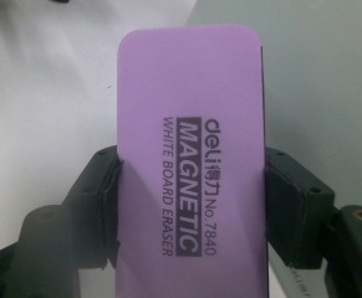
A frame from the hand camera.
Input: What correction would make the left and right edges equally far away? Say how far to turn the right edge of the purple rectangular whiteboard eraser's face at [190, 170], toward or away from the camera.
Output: Turn it 1 degree away from the camera
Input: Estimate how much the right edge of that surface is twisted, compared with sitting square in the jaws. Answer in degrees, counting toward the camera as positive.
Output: 7
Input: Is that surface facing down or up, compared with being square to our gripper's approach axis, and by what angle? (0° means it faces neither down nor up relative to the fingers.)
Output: 21 degrees up
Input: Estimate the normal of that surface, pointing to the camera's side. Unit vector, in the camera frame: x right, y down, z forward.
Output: x=-0.05, y=-0.05, z=-1.00
